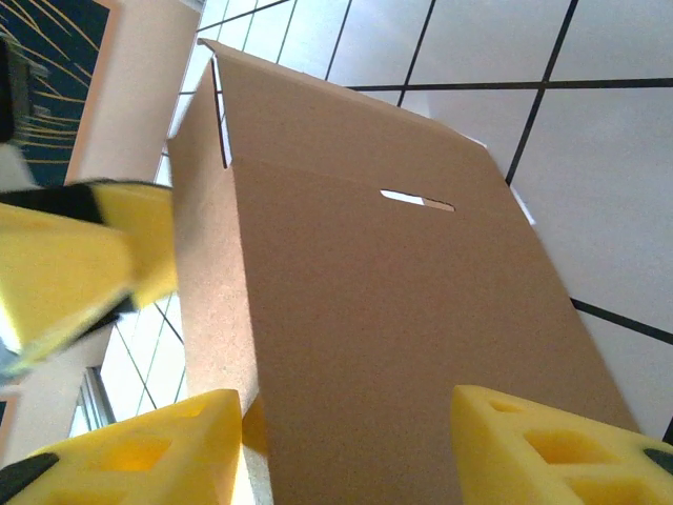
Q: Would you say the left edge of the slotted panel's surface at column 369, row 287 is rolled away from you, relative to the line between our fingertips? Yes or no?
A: no
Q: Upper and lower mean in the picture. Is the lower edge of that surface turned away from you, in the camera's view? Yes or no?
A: no
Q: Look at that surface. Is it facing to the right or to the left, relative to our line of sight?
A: right
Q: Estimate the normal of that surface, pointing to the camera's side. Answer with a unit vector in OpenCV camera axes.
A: x=0.49, y=-0.56, z=-0.66
